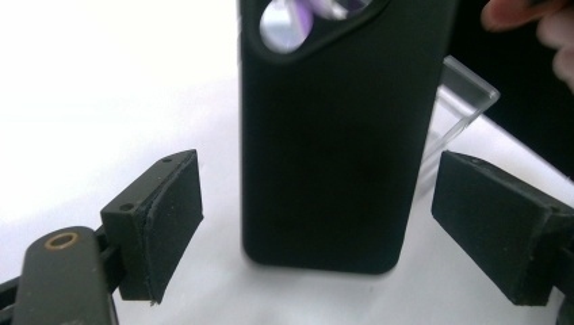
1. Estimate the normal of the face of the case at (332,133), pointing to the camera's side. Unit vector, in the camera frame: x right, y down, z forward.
x=-0.04, y=0.32, z=-0.95
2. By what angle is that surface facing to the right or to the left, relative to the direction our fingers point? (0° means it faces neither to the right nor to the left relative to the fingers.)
Left by 2°.
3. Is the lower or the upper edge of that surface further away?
Lower.
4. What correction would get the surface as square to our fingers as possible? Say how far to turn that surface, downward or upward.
Turn it up by 1°.
